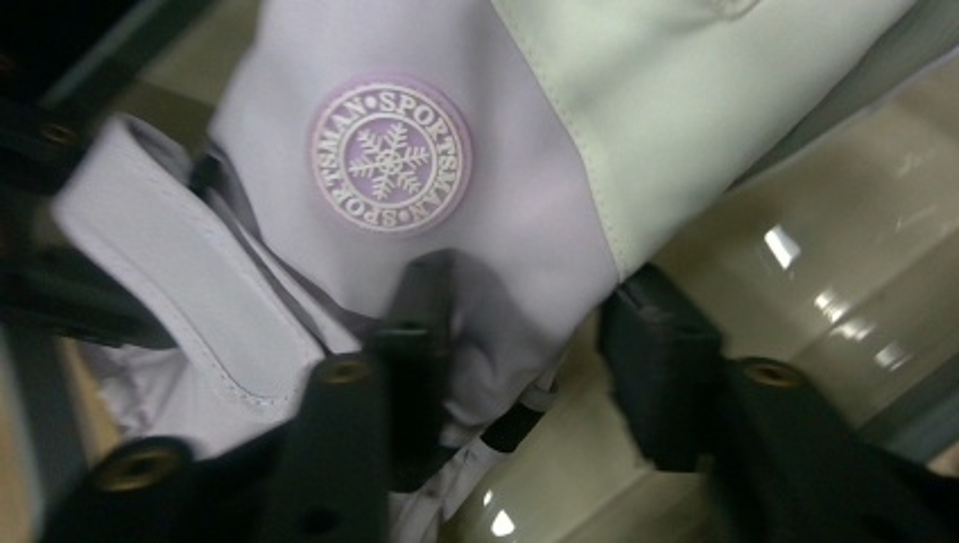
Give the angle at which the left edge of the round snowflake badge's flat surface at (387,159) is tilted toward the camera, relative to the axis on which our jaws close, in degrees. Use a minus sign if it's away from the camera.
-2
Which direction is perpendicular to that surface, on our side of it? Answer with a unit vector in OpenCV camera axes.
x=-0.04, y=0.24, z=-0.97
